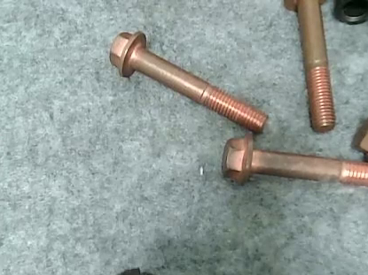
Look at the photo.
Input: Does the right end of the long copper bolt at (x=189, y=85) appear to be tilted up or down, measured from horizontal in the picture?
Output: Down.
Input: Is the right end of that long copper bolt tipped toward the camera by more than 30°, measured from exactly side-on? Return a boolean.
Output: False
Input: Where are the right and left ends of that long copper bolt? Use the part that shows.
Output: (x=263, y=125) and (x=112, y=44)
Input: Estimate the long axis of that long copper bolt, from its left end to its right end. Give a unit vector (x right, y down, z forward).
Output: (0.86, 0.48, -0.17)
